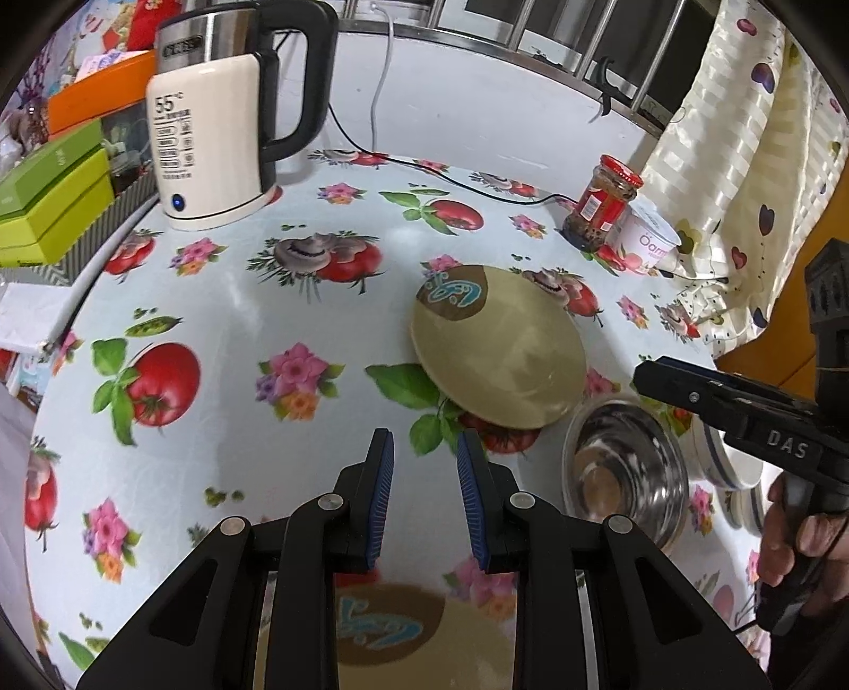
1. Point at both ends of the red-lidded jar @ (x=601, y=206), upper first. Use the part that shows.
(x=625, y=164) and (x=576, y=247)
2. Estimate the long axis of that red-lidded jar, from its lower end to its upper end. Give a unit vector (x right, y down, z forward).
[0.22, -0.58, -0.78]
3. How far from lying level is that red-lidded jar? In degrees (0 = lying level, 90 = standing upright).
90 deg
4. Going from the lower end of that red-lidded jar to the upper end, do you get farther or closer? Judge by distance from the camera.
Closer
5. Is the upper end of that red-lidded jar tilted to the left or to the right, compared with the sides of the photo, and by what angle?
Right by 31 deg
